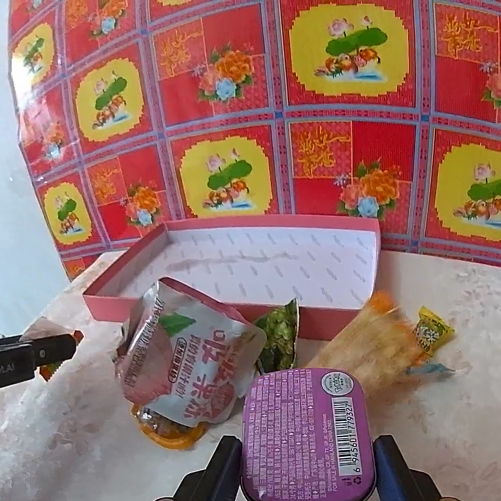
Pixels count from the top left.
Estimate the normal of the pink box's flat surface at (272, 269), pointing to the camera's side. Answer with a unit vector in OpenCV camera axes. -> [-0.16, -0.89, -0.44]
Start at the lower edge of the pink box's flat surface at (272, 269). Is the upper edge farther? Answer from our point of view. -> Yes
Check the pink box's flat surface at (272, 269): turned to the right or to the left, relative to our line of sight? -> To the left
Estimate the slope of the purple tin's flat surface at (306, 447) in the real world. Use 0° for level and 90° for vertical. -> 7 deg
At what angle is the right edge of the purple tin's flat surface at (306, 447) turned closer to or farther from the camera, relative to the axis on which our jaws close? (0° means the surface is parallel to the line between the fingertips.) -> Closer to the camera by 3 deg
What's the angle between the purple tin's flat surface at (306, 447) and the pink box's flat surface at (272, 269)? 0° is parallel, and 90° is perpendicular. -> 7 deg
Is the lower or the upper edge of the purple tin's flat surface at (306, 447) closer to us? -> The lower edge
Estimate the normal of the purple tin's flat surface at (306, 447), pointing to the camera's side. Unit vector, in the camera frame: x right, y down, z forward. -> [-0.17, -0.83, -0.53]
